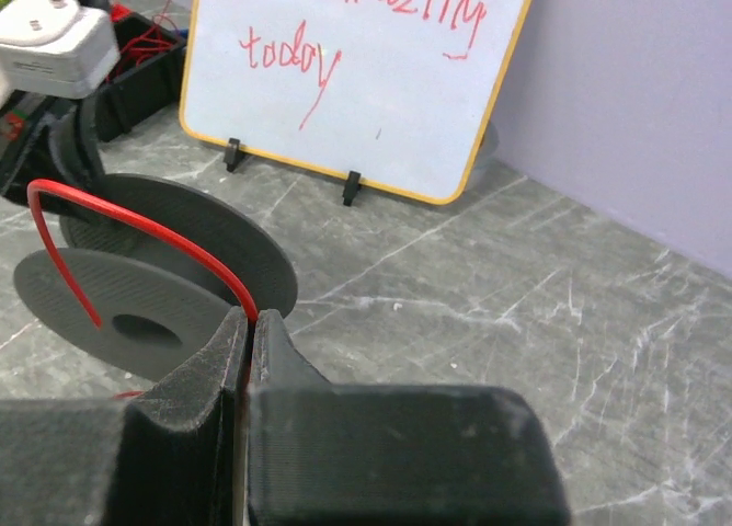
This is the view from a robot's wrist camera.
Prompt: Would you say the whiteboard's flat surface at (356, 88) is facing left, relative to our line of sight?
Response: yes

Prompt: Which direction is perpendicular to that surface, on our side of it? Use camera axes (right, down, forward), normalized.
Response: (-0.17, 0.30, -0.94)

